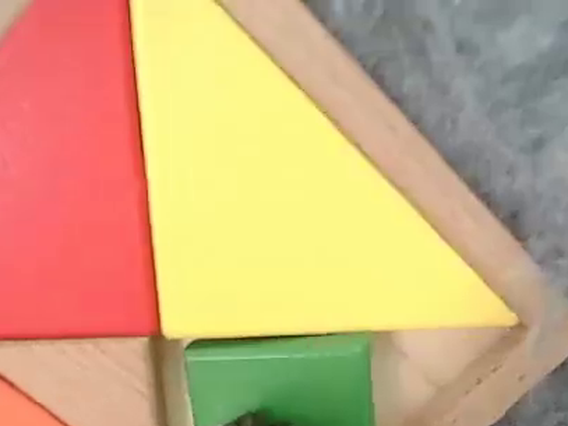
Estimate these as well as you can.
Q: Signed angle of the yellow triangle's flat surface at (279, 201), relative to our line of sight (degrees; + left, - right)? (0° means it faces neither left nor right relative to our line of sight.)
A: -3
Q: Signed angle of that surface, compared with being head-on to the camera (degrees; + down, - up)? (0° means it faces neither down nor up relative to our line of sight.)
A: 6
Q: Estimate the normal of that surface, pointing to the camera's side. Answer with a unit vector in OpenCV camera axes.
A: (0.06, 0.12, -0.99)
